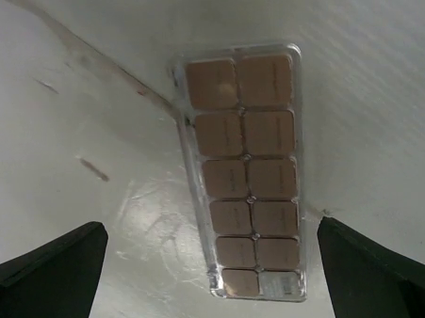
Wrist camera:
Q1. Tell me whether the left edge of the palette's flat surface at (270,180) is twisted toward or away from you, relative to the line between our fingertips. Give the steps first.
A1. Normal (right, down, forward): [-0.23, 0.44, -0.87]
Line between the fingertips: [1.00, -0.01, -0.04]
Result: Away

